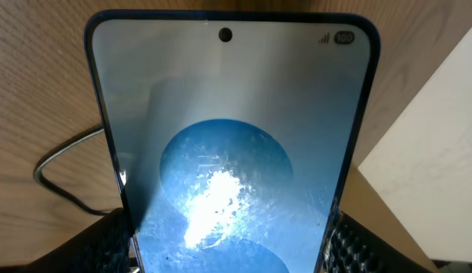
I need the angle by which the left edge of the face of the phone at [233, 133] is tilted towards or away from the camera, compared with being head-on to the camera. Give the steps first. Normal (right, down, forward): [-0.02, 0.39, -0.92]
Result: 2° away from the camera
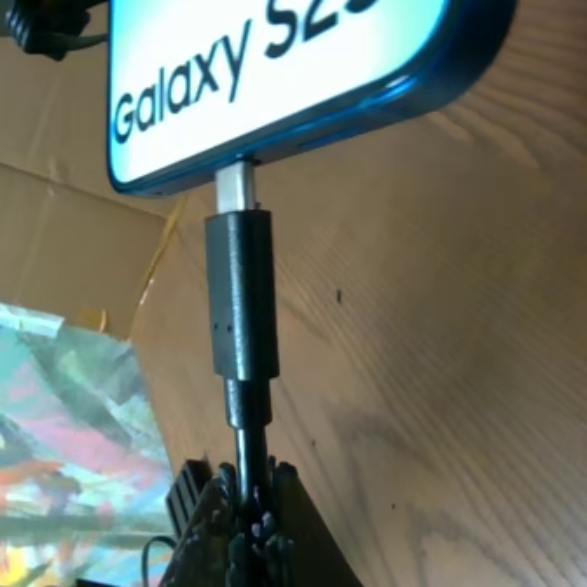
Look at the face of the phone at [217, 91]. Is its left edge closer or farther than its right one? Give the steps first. Normal (right, down, forward): [-0.73, 0.00, -0.68]
Result: farther
